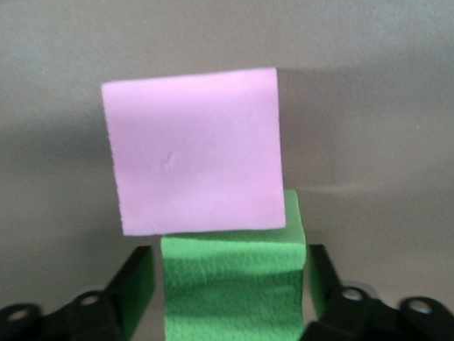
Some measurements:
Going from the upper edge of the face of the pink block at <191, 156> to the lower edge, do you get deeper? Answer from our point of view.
yes
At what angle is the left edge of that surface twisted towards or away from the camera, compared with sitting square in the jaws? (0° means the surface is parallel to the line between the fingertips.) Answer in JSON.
{"direction": "away", "degrees": 6}
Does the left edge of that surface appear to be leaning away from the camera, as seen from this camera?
yes
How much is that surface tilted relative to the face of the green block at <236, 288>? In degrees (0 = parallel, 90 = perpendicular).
2°
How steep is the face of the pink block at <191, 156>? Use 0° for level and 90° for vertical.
2°
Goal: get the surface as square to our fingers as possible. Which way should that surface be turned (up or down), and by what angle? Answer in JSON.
{"turn": "up", "degrees": 5}
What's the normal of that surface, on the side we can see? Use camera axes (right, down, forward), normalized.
(-0.16, 0.31, -0.94)
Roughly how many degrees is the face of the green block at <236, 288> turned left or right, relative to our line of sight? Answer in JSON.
{"direction": "left", "degrees": 7}
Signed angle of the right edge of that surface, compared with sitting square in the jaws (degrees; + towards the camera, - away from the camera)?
4
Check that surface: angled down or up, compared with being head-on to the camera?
down
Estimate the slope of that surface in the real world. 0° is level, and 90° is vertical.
1°
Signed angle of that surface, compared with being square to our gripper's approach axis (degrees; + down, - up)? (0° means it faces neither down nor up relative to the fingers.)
4
